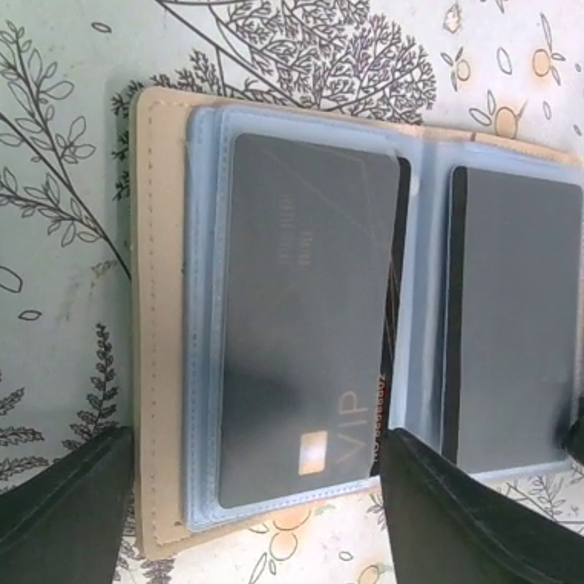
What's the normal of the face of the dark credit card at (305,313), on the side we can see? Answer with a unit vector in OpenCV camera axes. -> (0.55, 0.11, -0.82)
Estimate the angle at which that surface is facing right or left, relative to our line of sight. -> 35 deg right
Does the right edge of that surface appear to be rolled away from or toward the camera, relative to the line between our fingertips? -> away
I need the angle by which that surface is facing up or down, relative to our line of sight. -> 10 deg down
